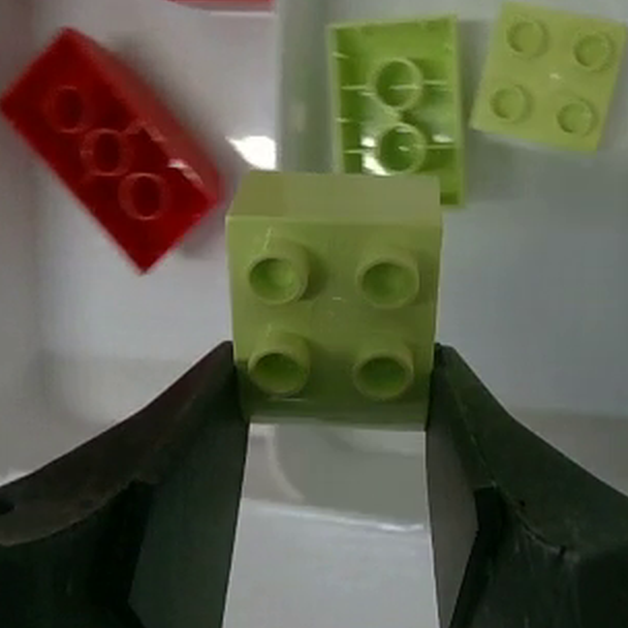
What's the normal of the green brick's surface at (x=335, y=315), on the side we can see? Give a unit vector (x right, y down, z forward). x=-0.12, y=0.45, z=-0.88
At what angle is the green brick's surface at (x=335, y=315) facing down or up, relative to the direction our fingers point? up by 27°
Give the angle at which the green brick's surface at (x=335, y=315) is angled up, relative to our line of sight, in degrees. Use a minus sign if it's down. -27
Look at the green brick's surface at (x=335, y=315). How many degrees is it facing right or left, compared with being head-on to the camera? left by 6°
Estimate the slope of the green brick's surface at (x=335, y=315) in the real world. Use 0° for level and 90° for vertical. 15°
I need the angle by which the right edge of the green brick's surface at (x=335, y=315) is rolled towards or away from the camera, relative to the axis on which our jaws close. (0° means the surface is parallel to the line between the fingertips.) towards the camera by 3°
